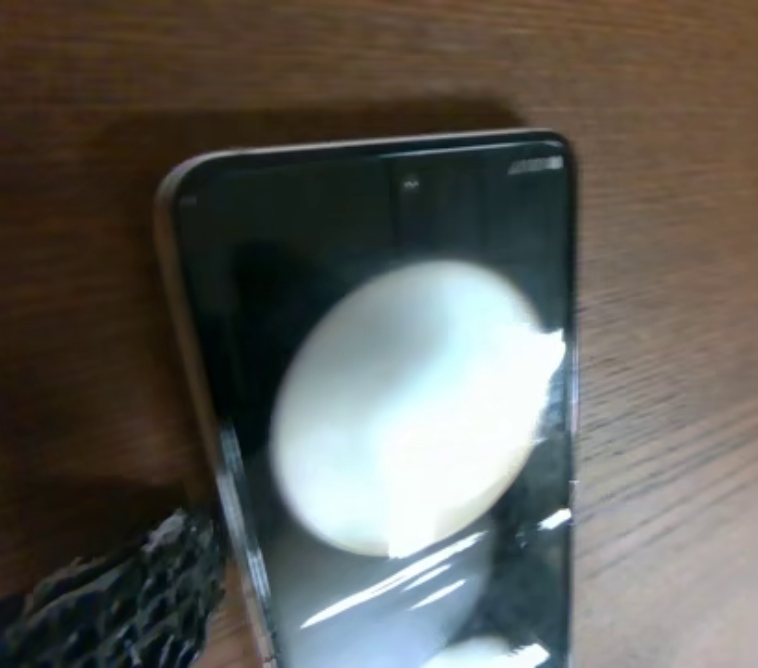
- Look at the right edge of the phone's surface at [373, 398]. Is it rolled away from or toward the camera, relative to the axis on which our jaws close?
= away from the camera
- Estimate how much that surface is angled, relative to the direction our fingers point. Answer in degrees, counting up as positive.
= 6
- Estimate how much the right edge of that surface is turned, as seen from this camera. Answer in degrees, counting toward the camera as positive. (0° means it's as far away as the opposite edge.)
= -27
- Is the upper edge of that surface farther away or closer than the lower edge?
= closer
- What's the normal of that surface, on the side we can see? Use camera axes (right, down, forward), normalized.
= x=0.43, y=0.28, z=-0.86
